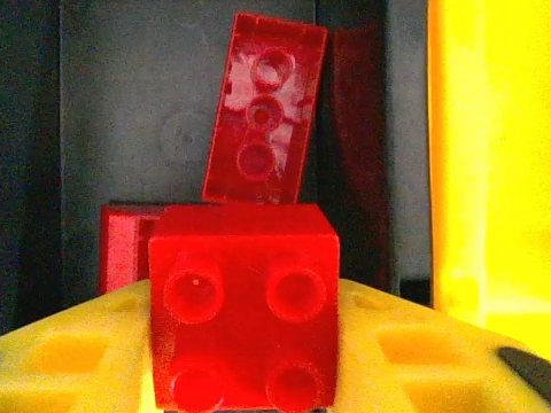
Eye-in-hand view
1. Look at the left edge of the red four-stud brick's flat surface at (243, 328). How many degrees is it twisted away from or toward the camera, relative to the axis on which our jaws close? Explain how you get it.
Normal (right, down, forward): (0.07, 0.22, -0.97)
Line between the fingertips: (1.00, -0.02, 0.06)
Result: 0°
